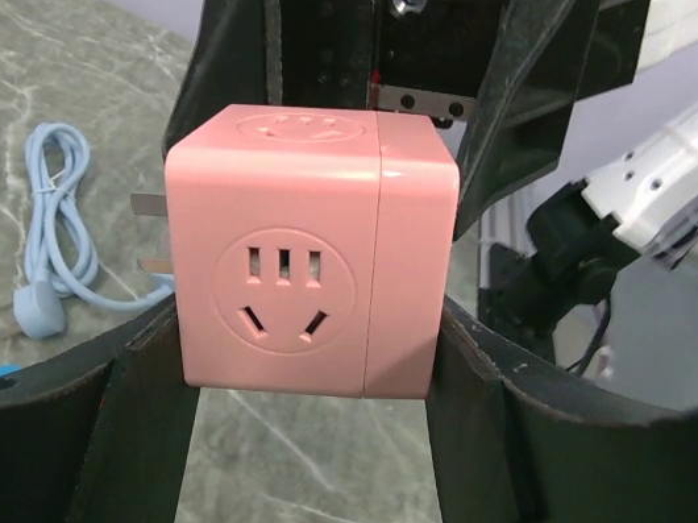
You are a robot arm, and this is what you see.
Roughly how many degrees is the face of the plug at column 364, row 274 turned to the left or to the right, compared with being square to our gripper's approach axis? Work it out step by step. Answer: Normal (right, down, forward): [-0.01, 0.41, -0.91]
Fingers: [0.00, -0.80, 0.59]
Result: 1 degree left
